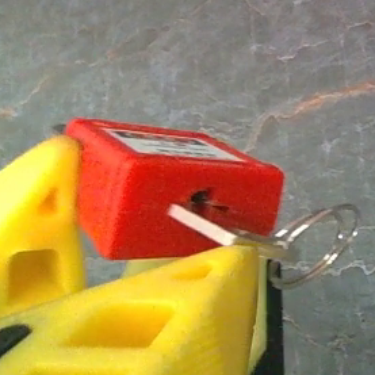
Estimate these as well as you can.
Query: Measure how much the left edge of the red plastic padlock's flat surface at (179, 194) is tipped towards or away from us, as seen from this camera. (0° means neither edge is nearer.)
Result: 24 degrees towards
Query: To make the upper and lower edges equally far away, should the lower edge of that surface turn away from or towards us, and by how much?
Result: turn it 23 degrees towards us
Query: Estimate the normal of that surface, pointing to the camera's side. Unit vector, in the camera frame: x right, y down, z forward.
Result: x=0.39, y=0.35, z=-0.85
